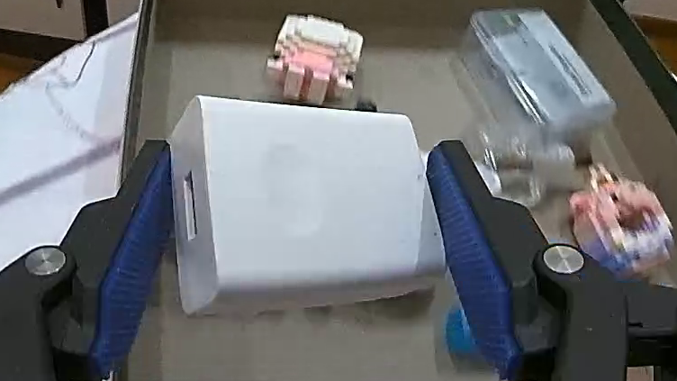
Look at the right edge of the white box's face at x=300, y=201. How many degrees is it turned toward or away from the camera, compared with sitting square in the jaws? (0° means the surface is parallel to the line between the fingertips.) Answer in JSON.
{"direction": "away", "degrees": 22}
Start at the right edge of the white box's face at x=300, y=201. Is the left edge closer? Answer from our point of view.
Yes
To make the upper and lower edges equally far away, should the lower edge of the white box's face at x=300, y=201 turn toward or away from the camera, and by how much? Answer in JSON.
{"turn": "away", "degrees": 16}
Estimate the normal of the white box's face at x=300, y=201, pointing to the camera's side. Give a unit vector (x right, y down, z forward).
x=0.45, y=-0.27, z=-0.85
